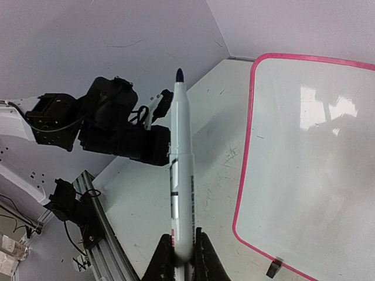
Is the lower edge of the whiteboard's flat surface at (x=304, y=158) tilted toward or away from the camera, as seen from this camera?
Away.
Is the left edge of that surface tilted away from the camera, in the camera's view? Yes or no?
Yes.
